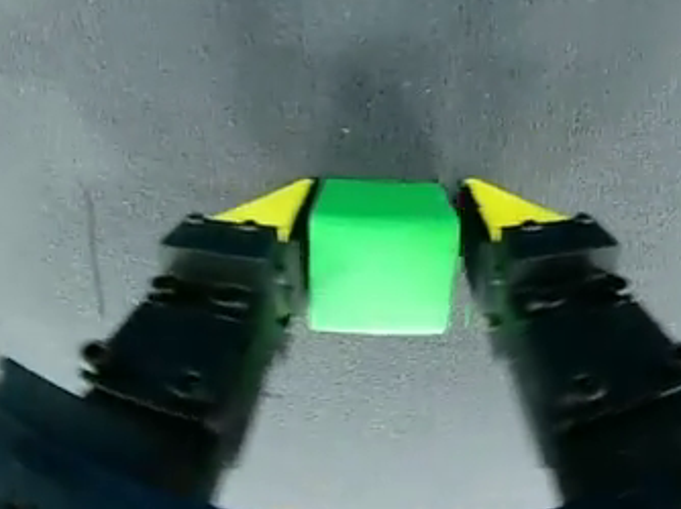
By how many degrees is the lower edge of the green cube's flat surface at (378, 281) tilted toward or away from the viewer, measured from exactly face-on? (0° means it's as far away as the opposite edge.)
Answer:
31° away from the viewer
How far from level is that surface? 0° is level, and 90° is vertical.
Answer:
1°
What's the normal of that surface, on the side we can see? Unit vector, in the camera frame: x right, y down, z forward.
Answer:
(-0.08, 0.46, -0.88)
